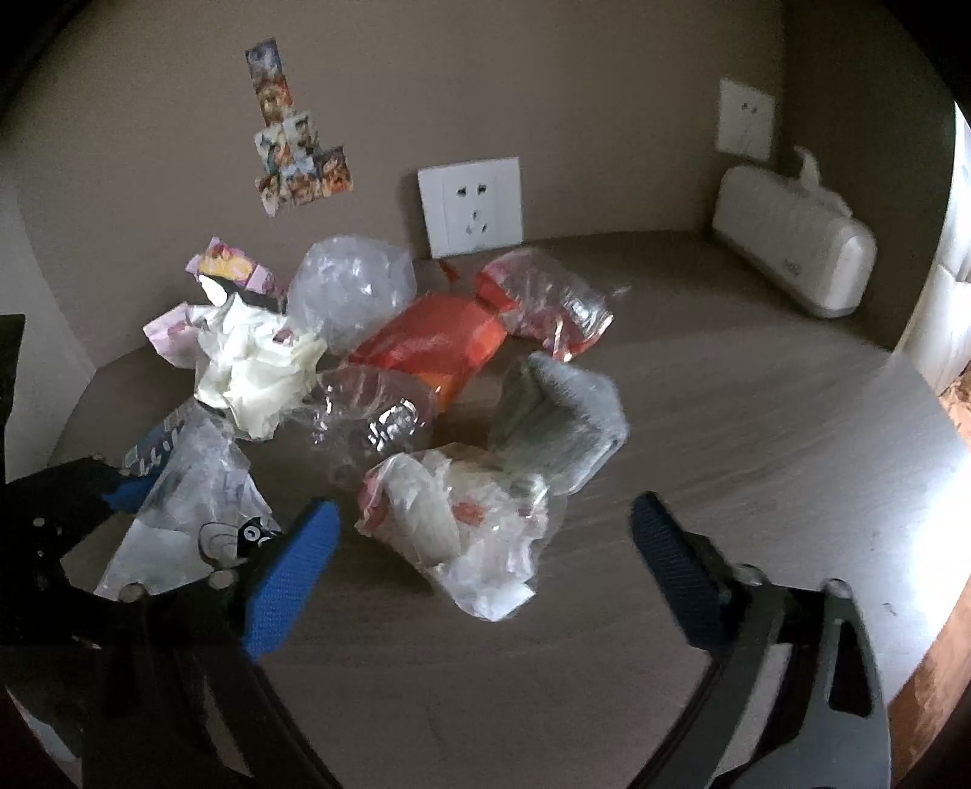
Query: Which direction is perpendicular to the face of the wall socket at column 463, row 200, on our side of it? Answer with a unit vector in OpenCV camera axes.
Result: x=0.19, y=0.70, z=-0.69
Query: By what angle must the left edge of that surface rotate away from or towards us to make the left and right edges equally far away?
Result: turn it 8 degrees away from us
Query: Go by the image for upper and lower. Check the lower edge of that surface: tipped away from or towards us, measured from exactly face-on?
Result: away
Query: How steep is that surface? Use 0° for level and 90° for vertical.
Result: 89 degrees
